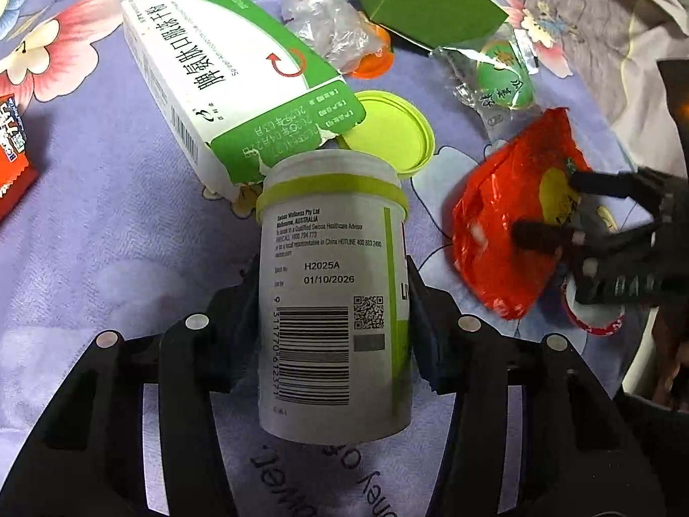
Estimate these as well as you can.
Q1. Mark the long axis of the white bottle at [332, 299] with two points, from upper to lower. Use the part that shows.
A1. [330, 148] and [335, 446]

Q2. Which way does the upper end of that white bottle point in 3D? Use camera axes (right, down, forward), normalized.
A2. [-0.03, -0.98, 0.18]

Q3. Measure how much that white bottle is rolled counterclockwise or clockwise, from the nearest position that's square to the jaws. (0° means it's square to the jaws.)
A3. 1° counterclockwise.

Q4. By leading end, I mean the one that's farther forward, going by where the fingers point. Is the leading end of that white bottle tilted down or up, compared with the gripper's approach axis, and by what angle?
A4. 51° up.

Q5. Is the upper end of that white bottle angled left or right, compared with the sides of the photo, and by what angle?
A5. 1° left.

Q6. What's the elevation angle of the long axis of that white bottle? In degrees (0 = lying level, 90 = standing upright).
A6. 5°.

